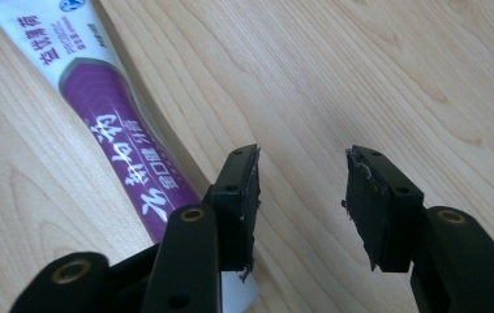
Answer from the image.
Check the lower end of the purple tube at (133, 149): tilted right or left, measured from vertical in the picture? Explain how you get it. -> Ends: lower (180, 227); upper (78, 58)
Result: right
